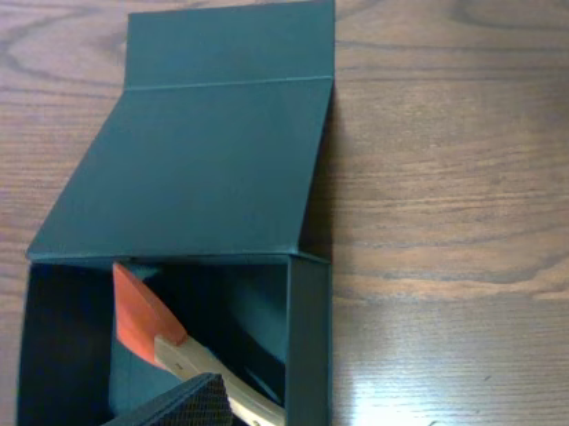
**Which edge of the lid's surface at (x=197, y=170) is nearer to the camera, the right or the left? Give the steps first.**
Normal (right, down, forward): x=-0.33, y=-0.60, z=-0.73
Result: right

